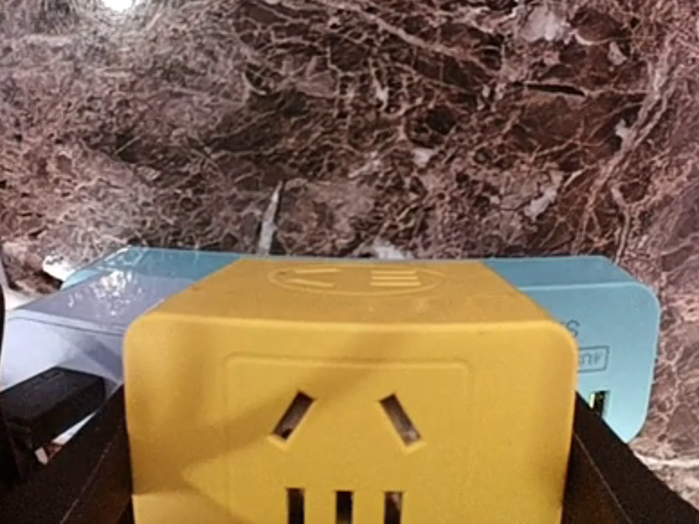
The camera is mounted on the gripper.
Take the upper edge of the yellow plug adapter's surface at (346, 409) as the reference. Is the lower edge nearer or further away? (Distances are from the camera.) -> further away
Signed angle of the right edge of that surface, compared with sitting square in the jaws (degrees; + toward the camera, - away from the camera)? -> 4
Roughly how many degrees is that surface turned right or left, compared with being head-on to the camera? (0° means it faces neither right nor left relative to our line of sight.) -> left by 4 degrees
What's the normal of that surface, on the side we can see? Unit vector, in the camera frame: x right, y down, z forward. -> x=-0.06, y=0.13, z=-0.99
